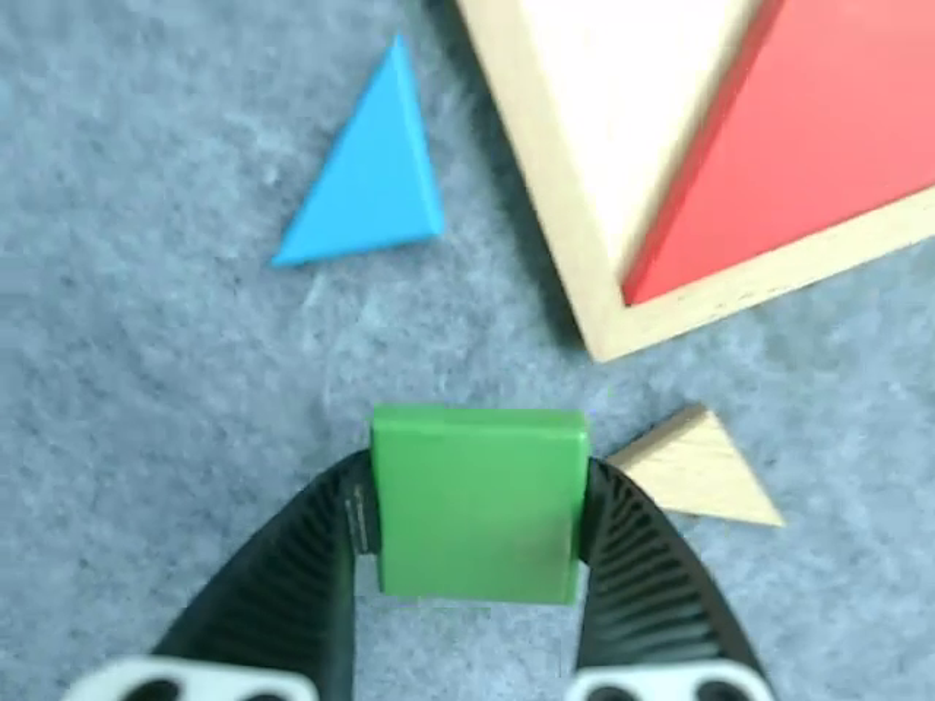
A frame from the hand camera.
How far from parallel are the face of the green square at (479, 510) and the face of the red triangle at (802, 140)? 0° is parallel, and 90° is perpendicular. 6 deg
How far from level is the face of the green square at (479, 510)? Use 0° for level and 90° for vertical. 6 deg
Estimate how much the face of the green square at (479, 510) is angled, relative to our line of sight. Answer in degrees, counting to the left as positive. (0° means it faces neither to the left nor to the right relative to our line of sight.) 6
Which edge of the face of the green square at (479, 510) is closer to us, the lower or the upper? the upper edge
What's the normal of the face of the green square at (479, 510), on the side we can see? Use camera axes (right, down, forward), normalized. [-0.10, 0.37, -0.92]
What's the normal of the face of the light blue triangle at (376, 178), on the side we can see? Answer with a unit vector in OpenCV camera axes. [-0.03, 0.34, -0.94]
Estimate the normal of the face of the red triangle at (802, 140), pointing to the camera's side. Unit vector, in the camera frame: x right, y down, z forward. [-0.01, 0.35, -0.94]
